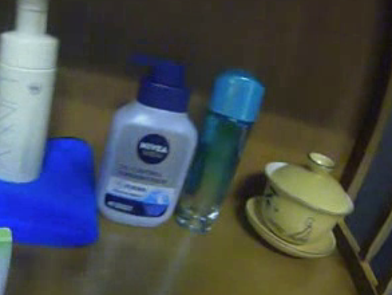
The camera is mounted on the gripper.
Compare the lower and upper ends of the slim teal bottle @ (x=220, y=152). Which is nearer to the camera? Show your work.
Ends: upper (x=241, y=70); lower (x=191, y=231)
Axis, lower to upper (right, down, forward): (0.26, -0.91, -0.32)
Result: Upper.
